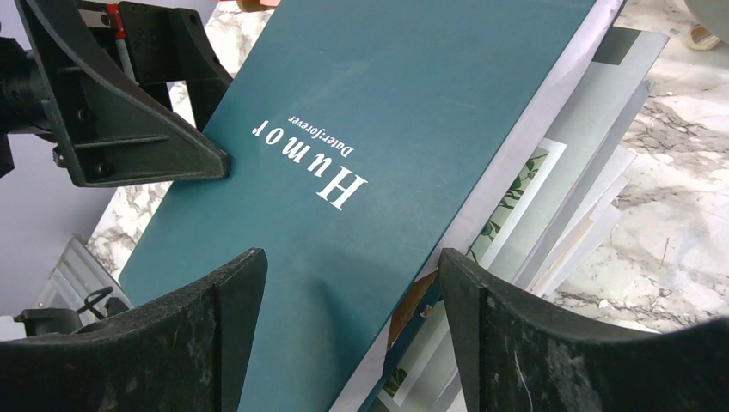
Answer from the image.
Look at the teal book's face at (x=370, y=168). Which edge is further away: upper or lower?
upper
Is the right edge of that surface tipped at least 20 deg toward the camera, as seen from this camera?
yes
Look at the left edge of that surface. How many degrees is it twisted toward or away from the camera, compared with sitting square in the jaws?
28 deg away
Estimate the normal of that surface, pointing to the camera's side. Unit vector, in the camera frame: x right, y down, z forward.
x=-0.47, y=-0.28, z=-0.84
